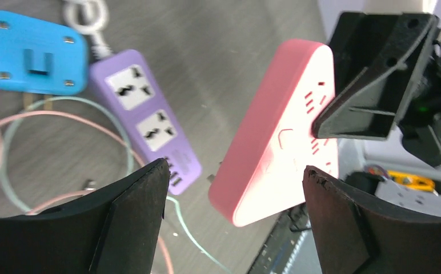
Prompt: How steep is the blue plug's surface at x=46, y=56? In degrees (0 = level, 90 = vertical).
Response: 1 degree.

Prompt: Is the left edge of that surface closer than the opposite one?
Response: Yes.

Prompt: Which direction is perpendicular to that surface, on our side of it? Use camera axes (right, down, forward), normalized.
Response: (0.65, 0.10, -0.75)

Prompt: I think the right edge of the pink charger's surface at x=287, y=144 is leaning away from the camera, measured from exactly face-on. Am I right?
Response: Yes.

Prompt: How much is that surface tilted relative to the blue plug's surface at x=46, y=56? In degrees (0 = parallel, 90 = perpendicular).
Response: 16 degrees.

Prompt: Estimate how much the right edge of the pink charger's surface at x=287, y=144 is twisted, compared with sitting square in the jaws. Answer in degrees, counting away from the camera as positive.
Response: 38

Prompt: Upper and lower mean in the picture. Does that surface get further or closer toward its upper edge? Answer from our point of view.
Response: Closer.

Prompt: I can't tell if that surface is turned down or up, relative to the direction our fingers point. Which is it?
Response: Up.

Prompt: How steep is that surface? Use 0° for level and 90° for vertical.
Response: 16 degrees.

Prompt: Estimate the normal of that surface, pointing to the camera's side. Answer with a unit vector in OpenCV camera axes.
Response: (0.55, 0.35, -0.76)

